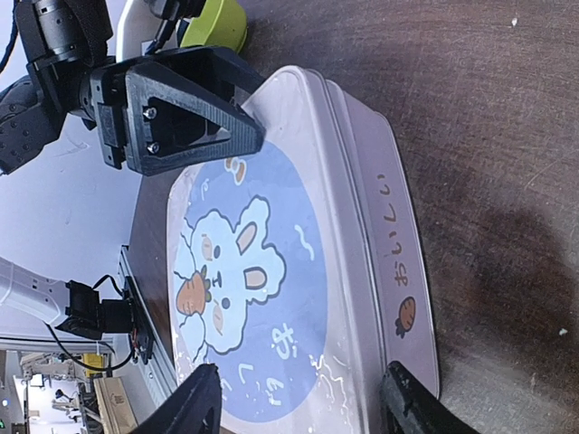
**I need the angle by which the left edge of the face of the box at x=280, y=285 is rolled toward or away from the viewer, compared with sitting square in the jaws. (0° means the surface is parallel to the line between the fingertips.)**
48 deg away

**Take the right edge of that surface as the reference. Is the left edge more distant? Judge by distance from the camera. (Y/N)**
Y

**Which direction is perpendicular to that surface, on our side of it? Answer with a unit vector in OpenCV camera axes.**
x=-0.76, y=-0.09, z=-0.64

